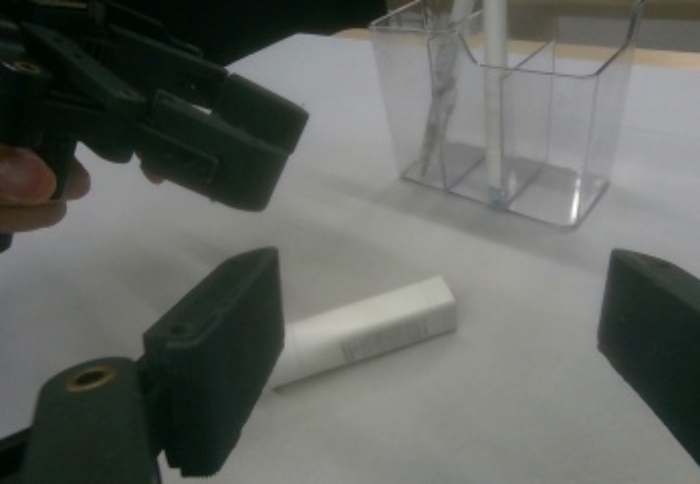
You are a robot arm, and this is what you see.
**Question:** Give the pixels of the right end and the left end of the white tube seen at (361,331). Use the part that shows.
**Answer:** (454,301) and (262,362)

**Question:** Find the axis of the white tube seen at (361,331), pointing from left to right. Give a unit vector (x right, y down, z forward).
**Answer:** [0.96, -0.27, 0.08]

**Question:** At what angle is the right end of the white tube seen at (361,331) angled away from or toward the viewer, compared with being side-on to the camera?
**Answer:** away from the viewer by 3 deg

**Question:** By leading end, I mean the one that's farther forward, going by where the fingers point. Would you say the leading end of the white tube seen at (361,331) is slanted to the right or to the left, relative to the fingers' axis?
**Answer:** to the right

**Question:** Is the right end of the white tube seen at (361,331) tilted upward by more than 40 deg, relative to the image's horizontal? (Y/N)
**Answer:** N

